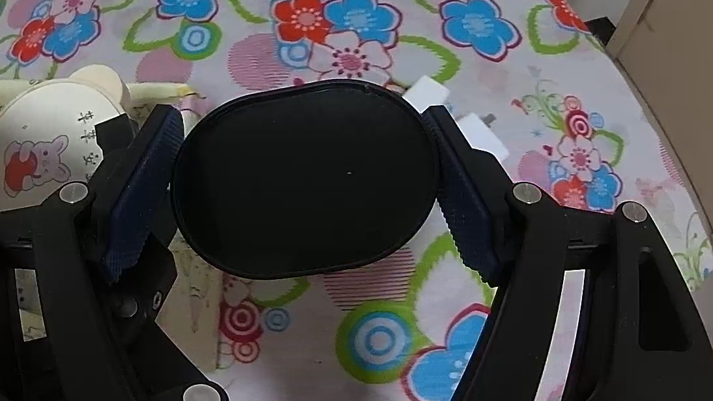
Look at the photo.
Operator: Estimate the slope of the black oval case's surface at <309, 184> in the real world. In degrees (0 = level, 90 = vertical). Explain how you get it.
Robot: Normal (right, down, forward): x=0.01, y=-0.17, z=-0.99
Up: x=0.06, y=-0.32, z=-0.94
Result: 9°
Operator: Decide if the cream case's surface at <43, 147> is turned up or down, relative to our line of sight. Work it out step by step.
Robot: Normal (right, down, forward): x=0.09, y=-0.21, z=-0.97
Result: up
